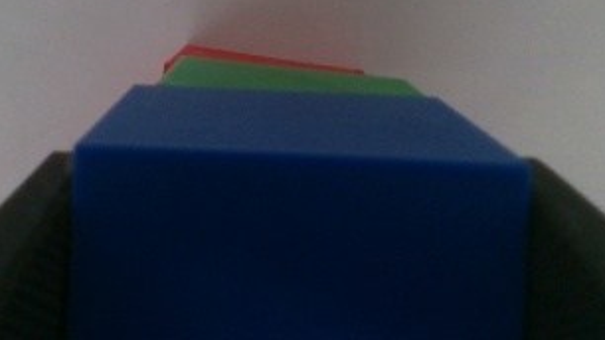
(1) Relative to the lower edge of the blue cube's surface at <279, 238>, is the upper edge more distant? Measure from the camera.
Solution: No.
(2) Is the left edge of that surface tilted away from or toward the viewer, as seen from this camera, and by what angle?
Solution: 4° toward the viewer.
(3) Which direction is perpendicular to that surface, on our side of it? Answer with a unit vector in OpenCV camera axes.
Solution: [0.09, 0.33, -0.94]
